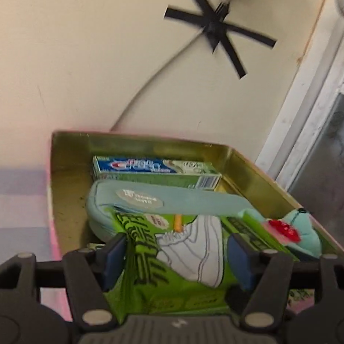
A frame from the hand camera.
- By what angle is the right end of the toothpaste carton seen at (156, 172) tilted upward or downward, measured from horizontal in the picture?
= 6° downward
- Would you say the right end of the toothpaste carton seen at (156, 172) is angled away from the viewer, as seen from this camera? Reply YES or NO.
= YES
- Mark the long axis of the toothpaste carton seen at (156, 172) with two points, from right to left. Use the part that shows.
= (220, 178) and (92, 165)
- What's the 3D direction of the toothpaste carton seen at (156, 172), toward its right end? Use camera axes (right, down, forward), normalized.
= x=0.89, y=0.09, z=0.45
